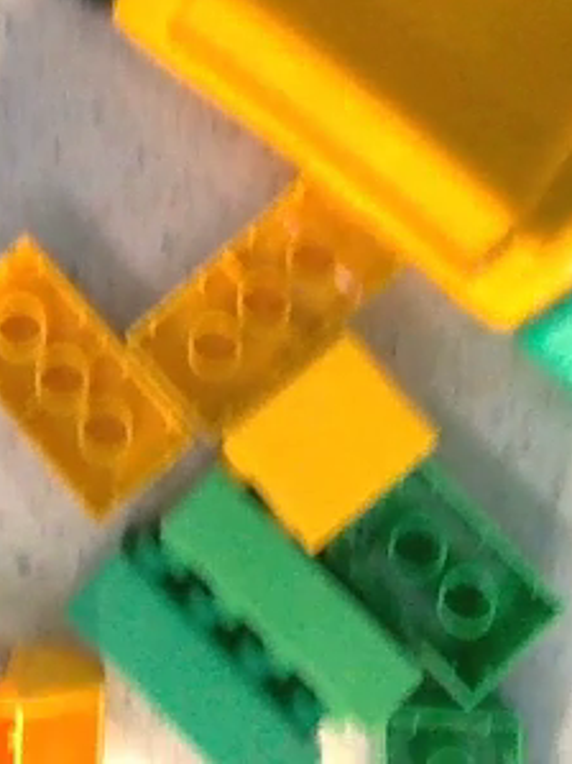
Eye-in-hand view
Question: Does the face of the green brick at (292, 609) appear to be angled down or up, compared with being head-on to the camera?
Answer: Down.

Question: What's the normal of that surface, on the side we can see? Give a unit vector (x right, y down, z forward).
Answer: x=0.07, y=0.08, z=-0.99

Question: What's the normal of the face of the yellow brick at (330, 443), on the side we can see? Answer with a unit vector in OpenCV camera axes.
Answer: x=0.08, y=0.07, z=-0.99

